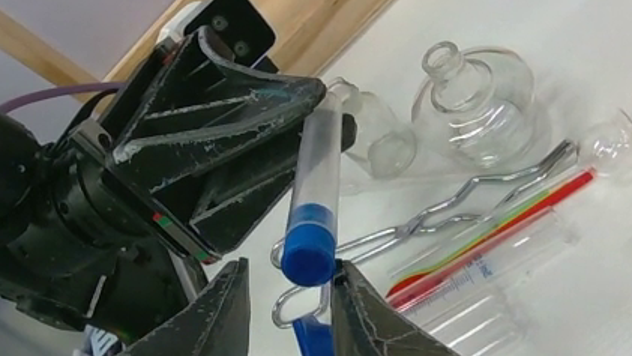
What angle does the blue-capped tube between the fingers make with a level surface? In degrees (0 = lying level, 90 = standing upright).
20°
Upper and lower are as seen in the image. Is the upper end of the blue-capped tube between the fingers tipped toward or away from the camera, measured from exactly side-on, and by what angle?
away from the camera by 57°
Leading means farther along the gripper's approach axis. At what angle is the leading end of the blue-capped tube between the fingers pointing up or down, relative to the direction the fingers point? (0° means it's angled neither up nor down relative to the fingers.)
down by 15°
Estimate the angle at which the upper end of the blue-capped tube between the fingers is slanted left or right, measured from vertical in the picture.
right by 7°
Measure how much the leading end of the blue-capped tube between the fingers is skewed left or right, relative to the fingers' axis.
right by 6°
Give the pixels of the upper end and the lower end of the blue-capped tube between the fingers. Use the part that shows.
(327, 91) and (305, 286)
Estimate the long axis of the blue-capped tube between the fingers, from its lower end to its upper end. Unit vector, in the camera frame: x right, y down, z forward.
(0.07, -0.55, 0.83)
